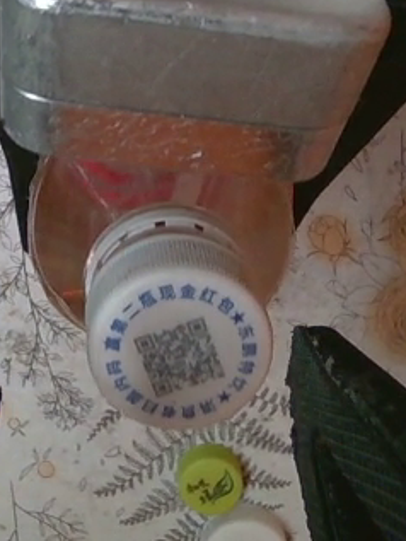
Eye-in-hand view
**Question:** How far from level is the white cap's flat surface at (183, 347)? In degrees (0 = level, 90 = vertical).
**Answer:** 6°

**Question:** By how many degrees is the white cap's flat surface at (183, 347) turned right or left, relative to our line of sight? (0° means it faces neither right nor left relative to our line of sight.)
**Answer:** 4° right

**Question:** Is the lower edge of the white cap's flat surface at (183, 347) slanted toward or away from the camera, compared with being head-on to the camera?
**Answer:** away

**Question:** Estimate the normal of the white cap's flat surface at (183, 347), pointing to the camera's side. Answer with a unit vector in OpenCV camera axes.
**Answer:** x=0.09, y=0.42, z=-0.90

